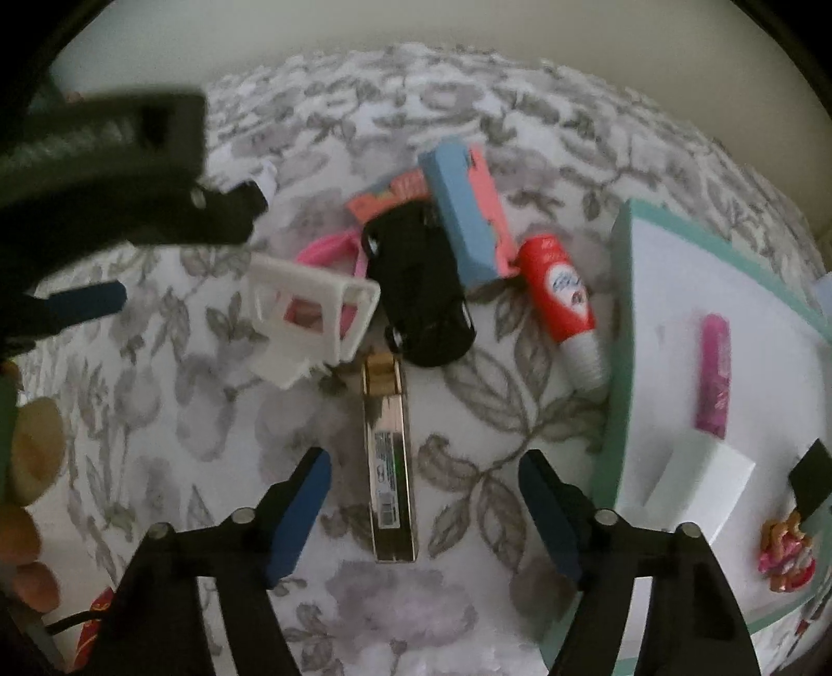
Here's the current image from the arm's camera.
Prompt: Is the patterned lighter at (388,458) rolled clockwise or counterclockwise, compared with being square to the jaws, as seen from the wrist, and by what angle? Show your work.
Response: Ends: upper (381,353); lower (398,562)
Axis, lower to upper (right, down, forward): [-0.08, -0.92, 0.38]
Fingers: [0.02, -0.17, 0.99]
Result: 6° CCW.

